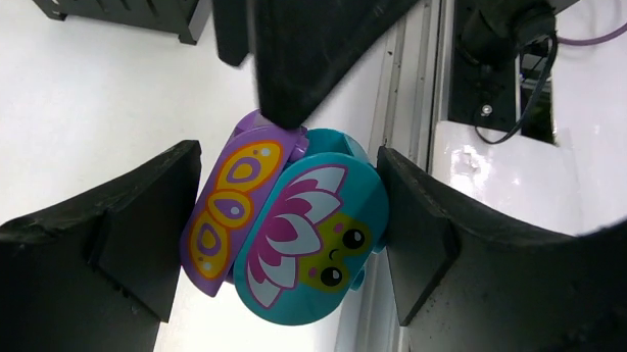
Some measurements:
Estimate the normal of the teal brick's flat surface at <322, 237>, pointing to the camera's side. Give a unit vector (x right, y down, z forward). [0.11, 0.27, -0.96]
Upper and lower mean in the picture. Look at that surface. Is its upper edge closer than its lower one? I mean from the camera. Yes
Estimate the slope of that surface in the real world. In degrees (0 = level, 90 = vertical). 31°
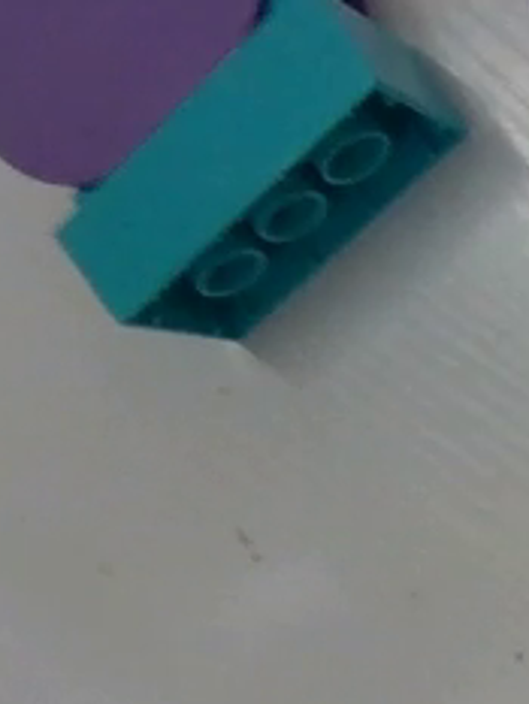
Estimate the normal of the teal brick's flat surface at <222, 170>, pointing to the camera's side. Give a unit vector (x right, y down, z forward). [-0.57, -0.05, -0.82]
